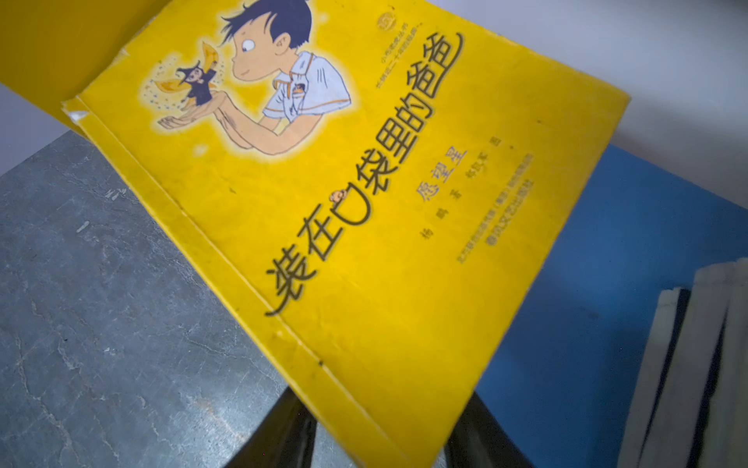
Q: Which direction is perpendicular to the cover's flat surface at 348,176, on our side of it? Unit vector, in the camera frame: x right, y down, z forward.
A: (-0.11, -0.32, -0.94)
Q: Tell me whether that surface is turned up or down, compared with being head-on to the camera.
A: Up.
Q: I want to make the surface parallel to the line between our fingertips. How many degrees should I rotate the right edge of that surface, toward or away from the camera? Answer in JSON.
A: {"turn": "away", "degrees": 6}
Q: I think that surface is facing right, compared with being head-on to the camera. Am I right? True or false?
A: False.
